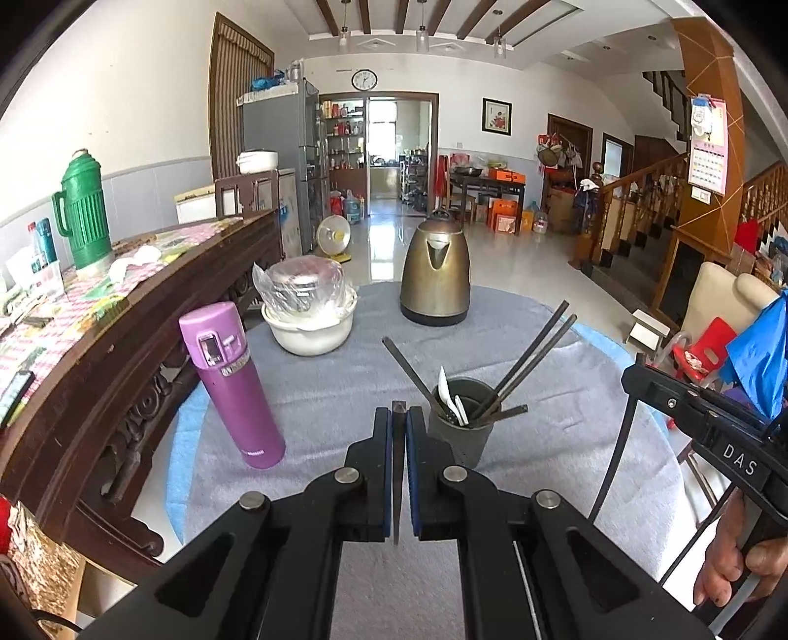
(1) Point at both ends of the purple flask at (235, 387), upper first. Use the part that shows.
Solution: (205, 305) and (272, 466)
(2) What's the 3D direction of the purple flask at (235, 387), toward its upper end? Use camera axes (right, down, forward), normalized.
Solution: x=0.03, y=-0.84, z=-0.54
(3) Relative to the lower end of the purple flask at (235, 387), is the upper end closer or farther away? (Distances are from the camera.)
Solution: closer
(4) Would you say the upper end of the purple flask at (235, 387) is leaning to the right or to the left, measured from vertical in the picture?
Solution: left
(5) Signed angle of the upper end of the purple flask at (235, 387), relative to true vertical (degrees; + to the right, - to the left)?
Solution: 0
